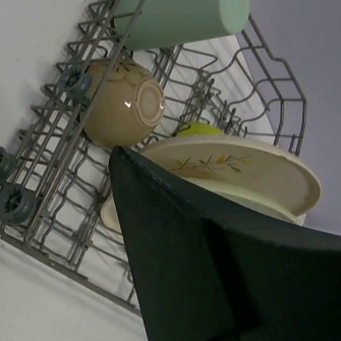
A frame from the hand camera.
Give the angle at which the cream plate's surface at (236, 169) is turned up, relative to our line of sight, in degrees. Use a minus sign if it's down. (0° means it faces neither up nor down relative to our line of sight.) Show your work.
Normal (right, down, forward): x=-0.07, y=0.88, z=-0.46
Result: -62
